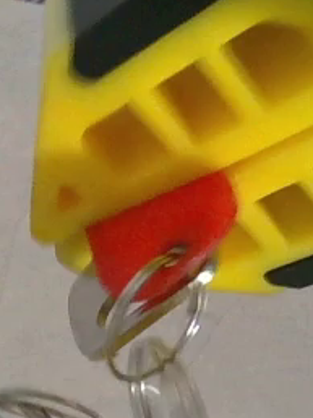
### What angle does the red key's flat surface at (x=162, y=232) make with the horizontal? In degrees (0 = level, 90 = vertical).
44 deg

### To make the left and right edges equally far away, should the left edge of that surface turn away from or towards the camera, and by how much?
turn it 37 deg towards the camera

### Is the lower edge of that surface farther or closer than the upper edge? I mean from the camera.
closer

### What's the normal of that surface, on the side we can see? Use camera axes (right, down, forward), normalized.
x=-0.57, y=-0.35, z=-0.74

